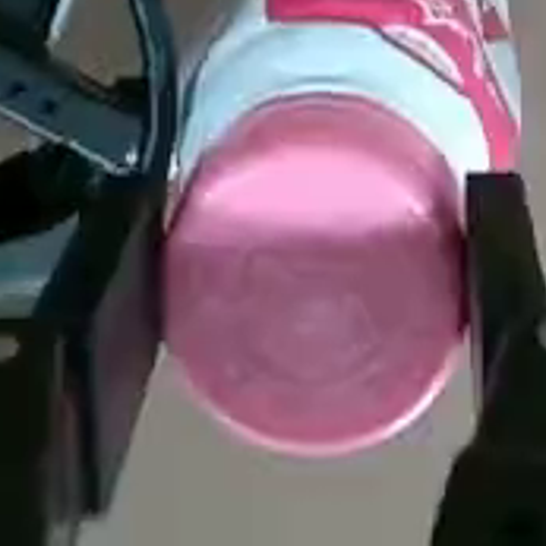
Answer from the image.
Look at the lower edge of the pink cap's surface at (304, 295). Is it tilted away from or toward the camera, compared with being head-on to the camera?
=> Away.
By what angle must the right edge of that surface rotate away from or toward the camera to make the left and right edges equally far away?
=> Turn it away from the camera by 5°.
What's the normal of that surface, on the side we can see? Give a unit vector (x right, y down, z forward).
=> [-0.10, 0.31, -0.95]
